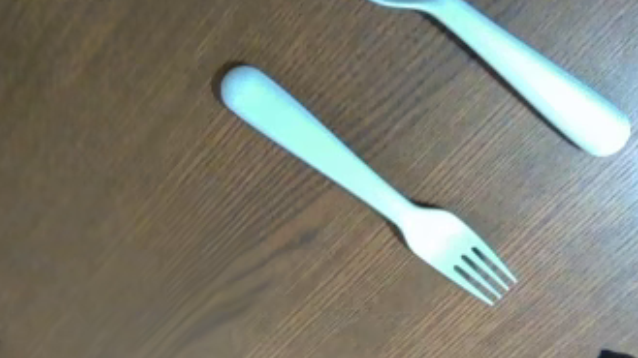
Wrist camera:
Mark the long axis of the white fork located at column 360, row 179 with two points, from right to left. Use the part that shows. column 506, row 291 and column 225, row 75
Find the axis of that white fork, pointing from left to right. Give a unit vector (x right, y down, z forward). x=0.78, y=0.59, z=0.21
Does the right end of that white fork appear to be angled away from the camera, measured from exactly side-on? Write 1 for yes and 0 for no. 1
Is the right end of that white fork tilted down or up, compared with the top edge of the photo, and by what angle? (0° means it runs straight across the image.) 37° down
